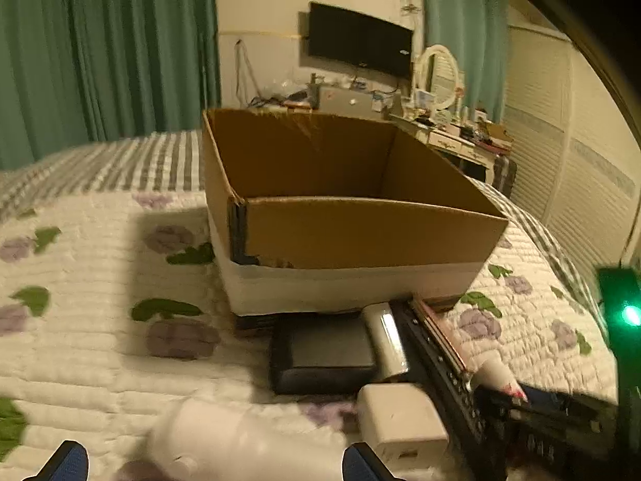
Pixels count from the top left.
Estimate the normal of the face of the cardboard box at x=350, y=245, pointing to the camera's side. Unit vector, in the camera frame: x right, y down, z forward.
x=0.35, y=0.59, z=-0.73
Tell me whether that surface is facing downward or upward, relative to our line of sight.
down
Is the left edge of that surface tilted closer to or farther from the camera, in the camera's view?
closer
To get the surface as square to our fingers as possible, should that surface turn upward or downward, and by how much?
turn it up by 41 deg
